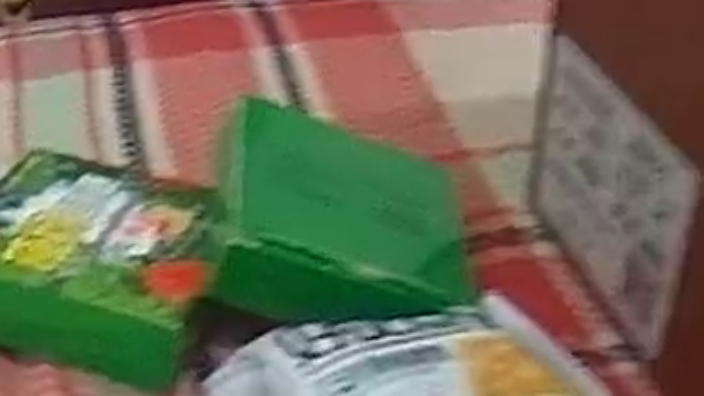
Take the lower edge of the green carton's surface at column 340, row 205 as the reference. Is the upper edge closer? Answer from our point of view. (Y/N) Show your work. Normal (right, down, forward): [0.40, -0.77, -0.50]
Result: N
